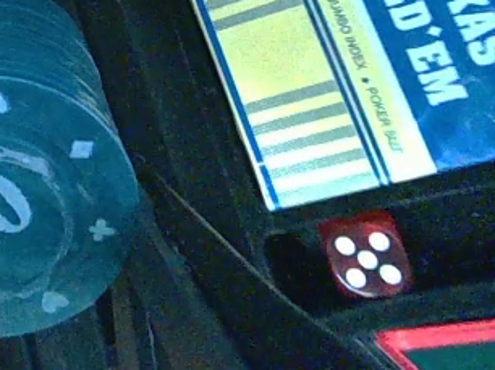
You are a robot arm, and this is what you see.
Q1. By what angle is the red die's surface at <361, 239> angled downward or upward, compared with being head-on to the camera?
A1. Downward by 11°.

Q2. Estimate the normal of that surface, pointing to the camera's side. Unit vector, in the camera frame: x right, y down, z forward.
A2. [-0.07, 0.13, -0.99]

